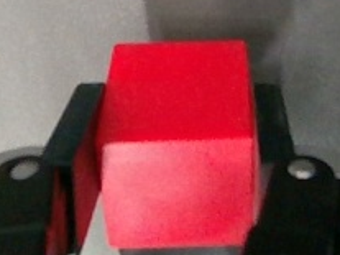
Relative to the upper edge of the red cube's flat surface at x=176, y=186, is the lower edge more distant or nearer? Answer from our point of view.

More distant.

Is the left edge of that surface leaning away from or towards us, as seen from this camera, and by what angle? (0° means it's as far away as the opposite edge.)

Away from us by 2°.

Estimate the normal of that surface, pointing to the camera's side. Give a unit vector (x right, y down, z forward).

(-0.04, 0.58, -0.81)

